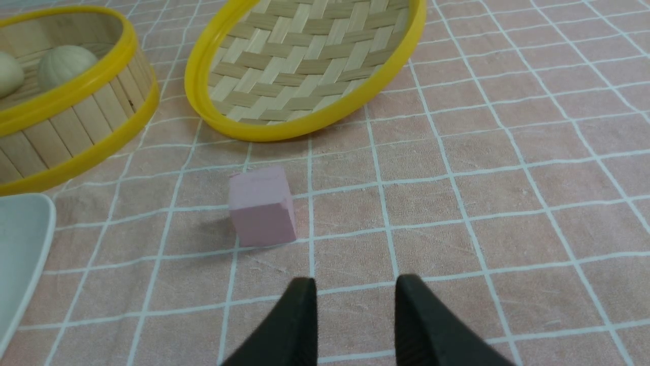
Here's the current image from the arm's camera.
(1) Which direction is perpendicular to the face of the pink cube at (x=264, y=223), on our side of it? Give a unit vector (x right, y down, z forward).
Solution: x=0.05, y=0.64, z=-0.77
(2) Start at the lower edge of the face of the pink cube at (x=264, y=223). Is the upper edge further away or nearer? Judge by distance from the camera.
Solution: nearer
